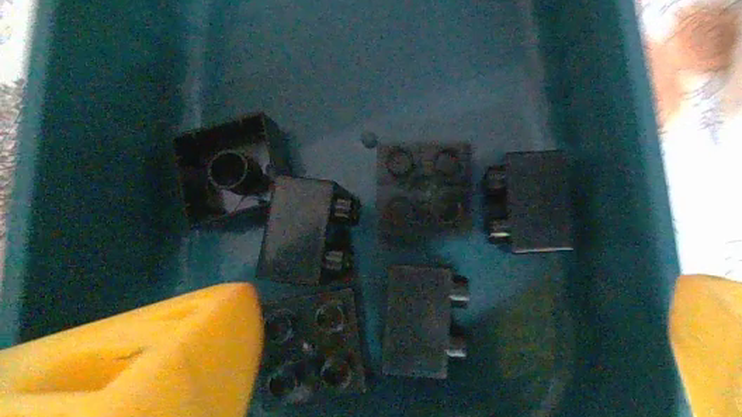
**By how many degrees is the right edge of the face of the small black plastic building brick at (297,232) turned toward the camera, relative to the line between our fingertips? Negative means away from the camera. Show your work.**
Normal (right, down, forward): (-0.10, -0.08, -0.99)
Line between the fingertips: (0.99, 0.00, -0.16)
Result: -4

